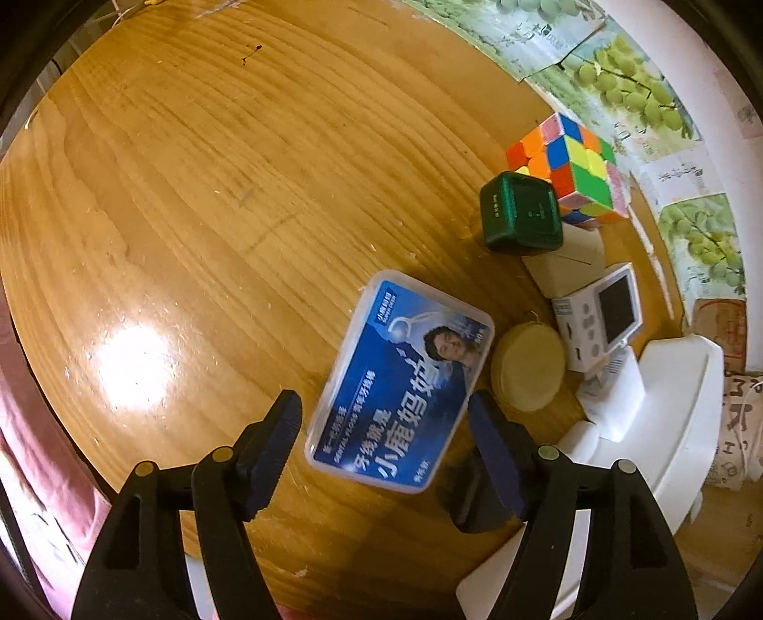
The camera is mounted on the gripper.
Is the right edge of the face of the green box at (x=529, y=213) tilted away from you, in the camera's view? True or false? True
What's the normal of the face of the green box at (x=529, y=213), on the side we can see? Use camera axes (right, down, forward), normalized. [0.16, 0.02, -0.99]
